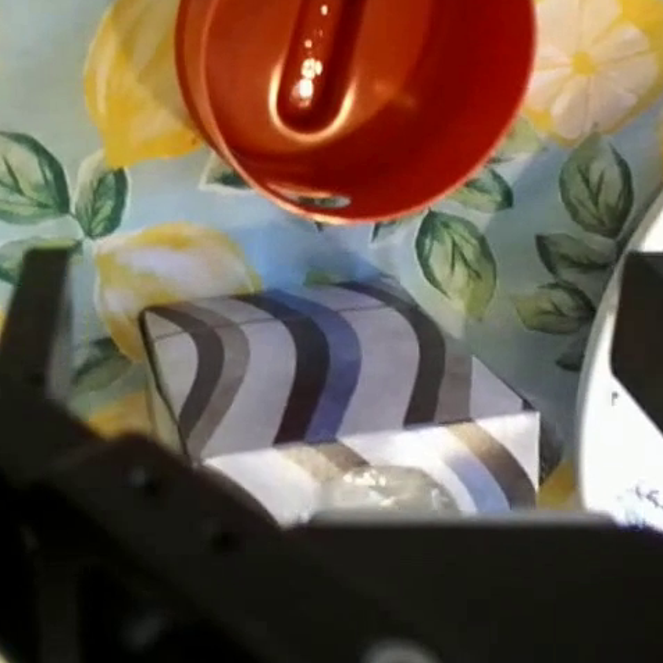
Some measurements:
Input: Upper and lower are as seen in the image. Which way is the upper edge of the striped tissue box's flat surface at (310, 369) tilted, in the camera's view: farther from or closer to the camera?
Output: farther
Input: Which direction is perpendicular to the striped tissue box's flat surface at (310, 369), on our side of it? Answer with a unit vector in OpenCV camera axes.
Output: [-0.04, -0.92, -0.40]
